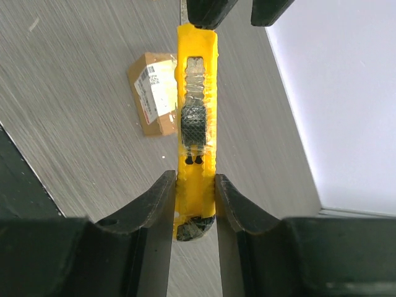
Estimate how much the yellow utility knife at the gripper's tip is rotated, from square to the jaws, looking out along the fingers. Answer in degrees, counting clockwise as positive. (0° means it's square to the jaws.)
0
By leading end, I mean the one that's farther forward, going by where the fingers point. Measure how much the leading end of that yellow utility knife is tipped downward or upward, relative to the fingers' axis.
48 degrees up
